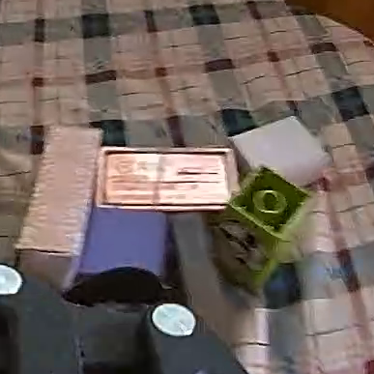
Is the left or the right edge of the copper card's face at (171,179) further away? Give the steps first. Normal (right, down, forward): (0.14, -0.66, -0.73)
Result: the right edge
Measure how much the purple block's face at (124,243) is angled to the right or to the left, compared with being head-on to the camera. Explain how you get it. Normal (right, down, forward): (0.21, -0.66, -0.72)
Result: to the right by 11 deg
